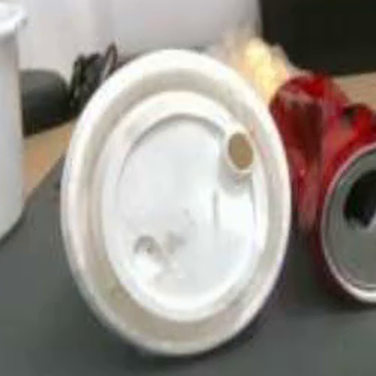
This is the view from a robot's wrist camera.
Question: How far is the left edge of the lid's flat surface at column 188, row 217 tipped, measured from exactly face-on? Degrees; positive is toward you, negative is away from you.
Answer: 7

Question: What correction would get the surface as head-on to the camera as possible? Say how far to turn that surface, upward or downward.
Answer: 0°.

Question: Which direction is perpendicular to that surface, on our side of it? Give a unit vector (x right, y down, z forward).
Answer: x=0.13, y=-0.03, z=-0.99

